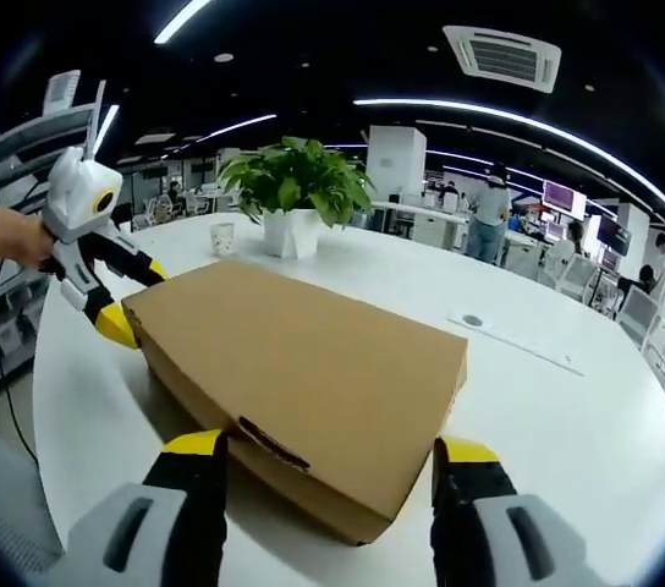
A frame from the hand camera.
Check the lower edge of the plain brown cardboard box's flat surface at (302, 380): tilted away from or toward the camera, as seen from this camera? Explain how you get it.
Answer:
Normal (right, down, forward): x=0.05, y=-0.91, z=-0.42
Result: Toward.
